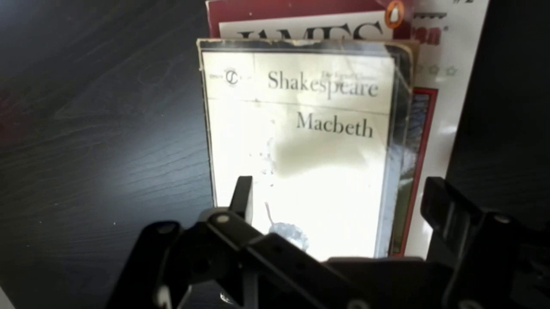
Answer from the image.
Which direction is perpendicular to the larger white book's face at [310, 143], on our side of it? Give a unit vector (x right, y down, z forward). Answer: x=-0.41, y=0.33, z=-0.85
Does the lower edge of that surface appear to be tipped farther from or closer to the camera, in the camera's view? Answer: farther
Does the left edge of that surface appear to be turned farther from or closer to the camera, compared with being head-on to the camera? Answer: farther
